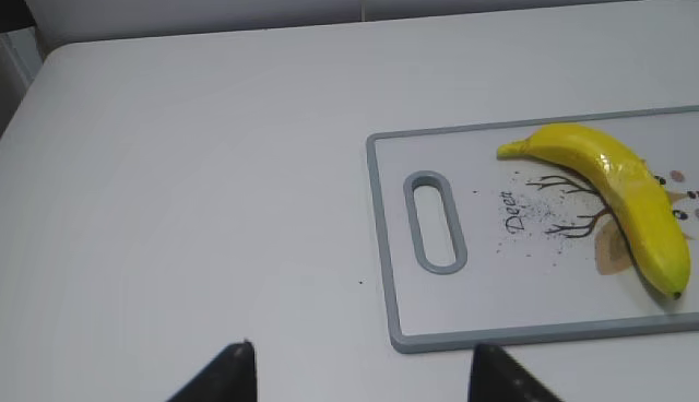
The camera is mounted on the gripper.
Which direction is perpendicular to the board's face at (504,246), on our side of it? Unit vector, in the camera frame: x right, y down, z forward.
x=-0.06, y=-0.69, z=-0.72
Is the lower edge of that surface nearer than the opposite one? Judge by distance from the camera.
Yes
